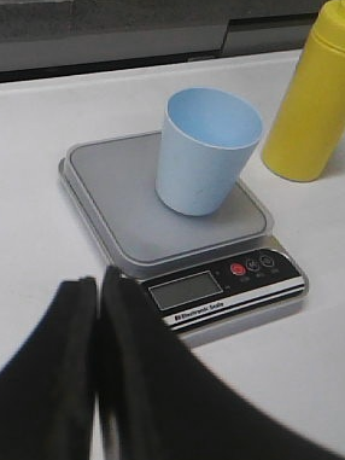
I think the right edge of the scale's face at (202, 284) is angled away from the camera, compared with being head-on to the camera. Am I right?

Yes.

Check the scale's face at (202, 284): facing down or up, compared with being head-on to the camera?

Up.

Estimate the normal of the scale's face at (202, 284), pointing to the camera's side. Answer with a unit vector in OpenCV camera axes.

(0.26, -0.59, -0.76)

